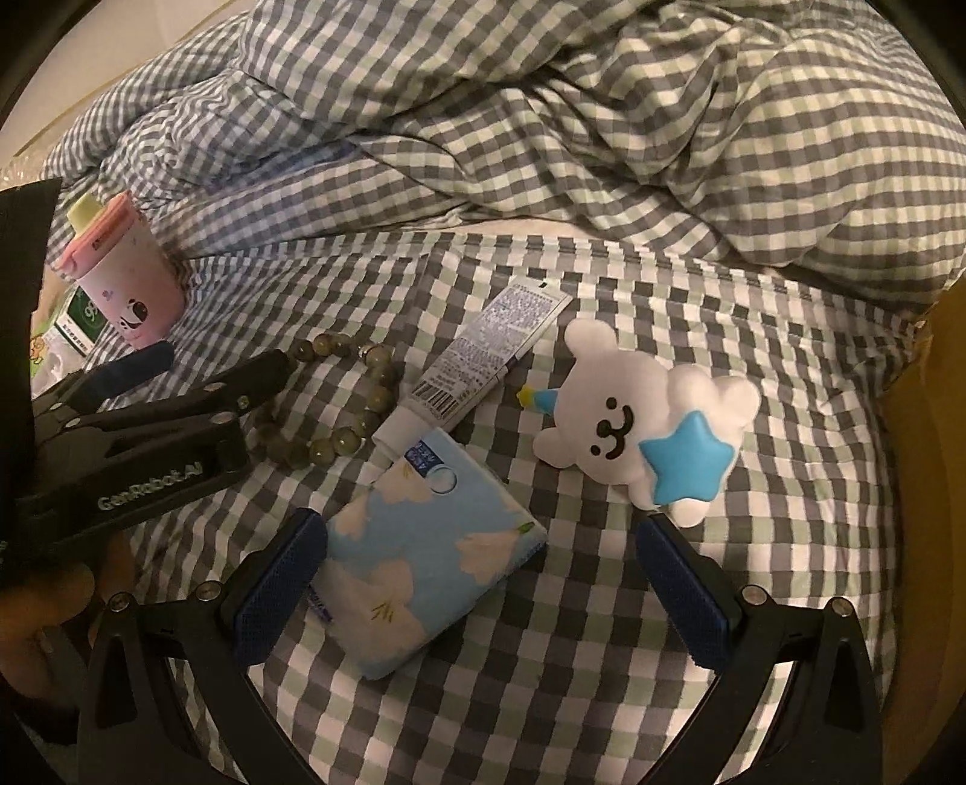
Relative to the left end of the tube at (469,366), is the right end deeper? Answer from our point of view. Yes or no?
Yes.
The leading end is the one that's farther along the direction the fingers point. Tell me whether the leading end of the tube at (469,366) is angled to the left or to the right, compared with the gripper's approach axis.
Right.
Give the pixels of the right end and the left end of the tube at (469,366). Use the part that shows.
(556,281) and (383,453)
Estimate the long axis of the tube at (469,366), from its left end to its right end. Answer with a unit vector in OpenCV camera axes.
[0.59, -0.64, 0.49]
